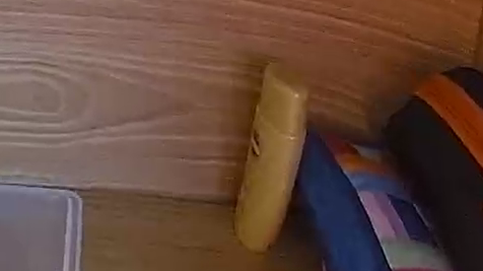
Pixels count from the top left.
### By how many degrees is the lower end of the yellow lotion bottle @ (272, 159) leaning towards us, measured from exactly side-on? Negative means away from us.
-27

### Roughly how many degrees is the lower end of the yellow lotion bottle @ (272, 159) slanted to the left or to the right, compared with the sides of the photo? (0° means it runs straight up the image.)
12° left

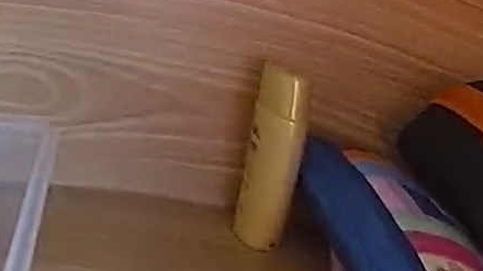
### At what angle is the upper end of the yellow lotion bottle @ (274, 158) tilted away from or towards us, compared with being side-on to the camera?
17° towards

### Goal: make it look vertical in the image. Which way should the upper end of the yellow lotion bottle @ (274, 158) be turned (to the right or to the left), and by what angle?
Turn it 11° left

